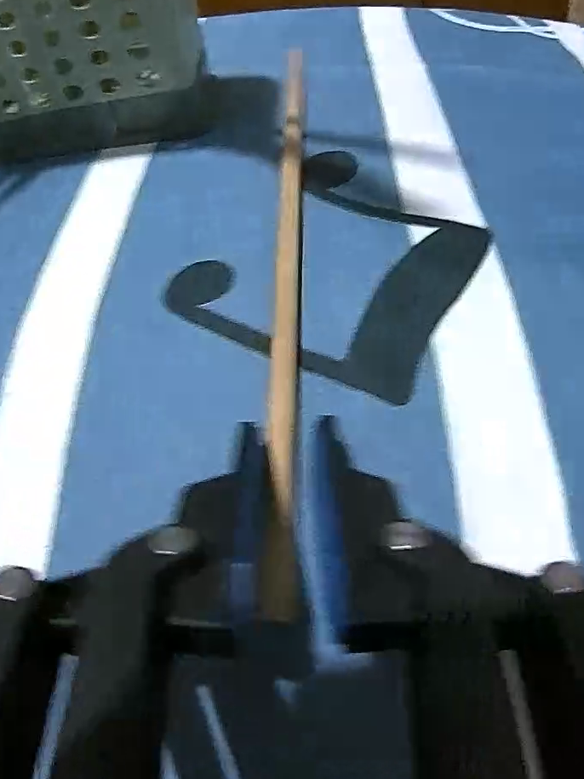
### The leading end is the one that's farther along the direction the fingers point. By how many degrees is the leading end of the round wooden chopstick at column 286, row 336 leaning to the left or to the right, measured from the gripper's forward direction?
To the right by 2°

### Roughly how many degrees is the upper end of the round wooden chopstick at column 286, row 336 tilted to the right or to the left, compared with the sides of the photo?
To the right by 2°

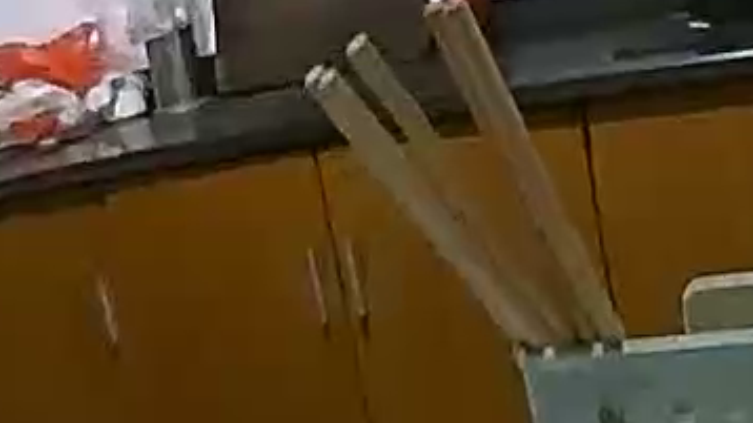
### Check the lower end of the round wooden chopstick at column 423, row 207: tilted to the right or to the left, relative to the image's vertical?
To the right

